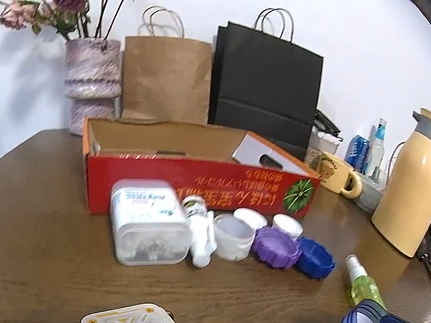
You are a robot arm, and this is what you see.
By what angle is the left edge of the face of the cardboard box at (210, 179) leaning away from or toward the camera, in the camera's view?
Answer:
Toward the camera by 26 degrees
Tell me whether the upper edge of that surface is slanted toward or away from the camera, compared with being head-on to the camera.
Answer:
Toward the camera
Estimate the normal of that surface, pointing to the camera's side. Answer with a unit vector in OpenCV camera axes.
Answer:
x=0.41, y=0.40, z=-0.82
